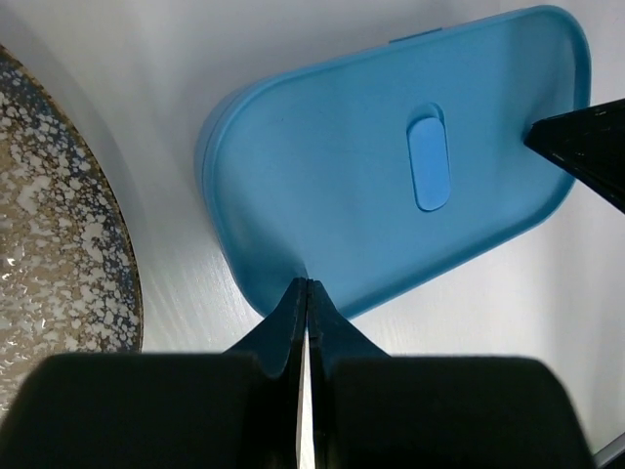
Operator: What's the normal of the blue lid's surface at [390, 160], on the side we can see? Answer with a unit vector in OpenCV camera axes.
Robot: [0.40, 0.28, -0.87]
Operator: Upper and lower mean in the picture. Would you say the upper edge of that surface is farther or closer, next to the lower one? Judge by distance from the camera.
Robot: Closer
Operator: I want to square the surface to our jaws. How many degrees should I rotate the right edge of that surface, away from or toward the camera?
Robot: Turn it toward the camera by 24 deg
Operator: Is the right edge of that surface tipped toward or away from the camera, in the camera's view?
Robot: Away
